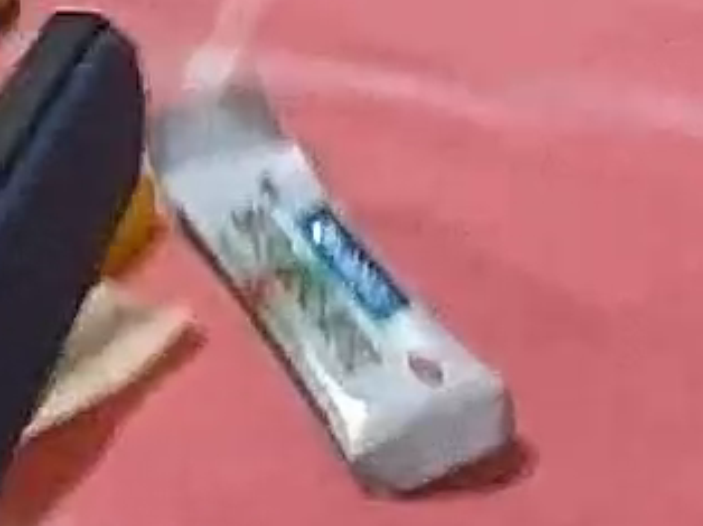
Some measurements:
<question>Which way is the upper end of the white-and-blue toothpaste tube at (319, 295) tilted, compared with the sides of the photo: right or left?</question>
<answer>Left</answer>
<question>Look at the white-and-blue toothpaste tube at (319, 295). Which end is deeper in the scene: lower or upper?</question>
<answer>Upper</answer>
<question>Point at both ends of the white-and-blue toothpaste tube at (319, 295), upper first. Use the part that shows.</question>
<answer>(178, 97) and (470, 485)</answer>
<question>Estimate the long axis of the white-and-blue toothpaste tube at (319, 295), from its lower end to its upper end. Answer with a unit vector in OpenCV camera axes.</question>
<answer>(-0.45, -0.59, 0.67)</answer>
